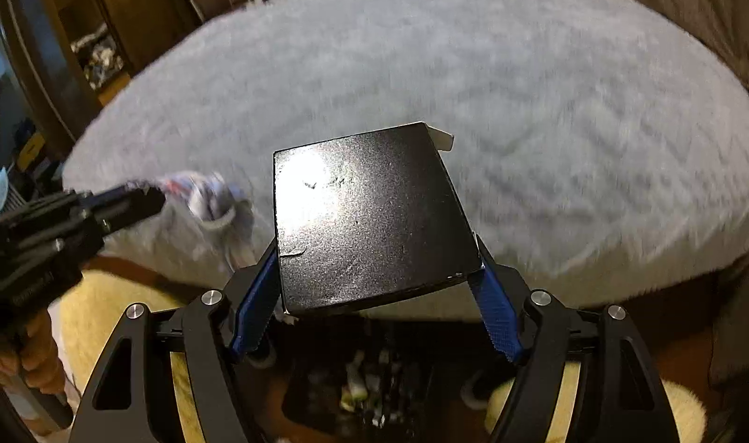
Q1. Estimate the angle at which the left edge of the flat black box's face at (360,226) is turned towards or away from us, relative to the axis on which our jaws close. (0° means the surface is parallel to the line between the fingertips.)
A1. away from us by 5°

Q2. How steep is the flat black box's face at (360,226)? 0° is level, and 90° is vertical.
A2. 10°

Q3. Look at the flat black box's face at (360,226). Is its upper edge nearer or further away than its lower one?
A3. further away

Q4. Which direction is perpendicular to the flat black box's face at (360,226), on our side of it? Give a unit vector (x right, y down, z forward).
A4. [-0.08, -0.43, -0.90]

